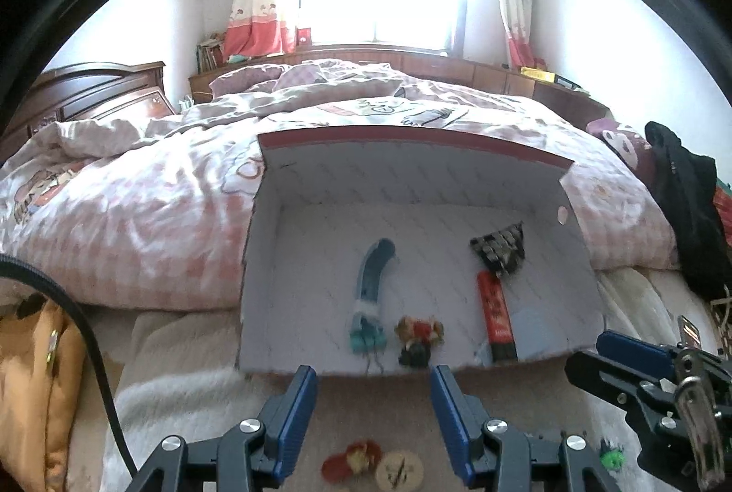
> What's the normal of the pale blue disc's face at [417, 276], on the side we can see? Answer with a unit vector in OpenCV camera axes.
x=0.02, y=-0.52, z=-0.85
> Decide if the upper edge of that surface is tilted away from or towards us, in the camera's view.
away from us
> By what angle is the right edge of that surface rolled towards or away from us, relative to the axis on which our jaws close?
away from us by 2 deg
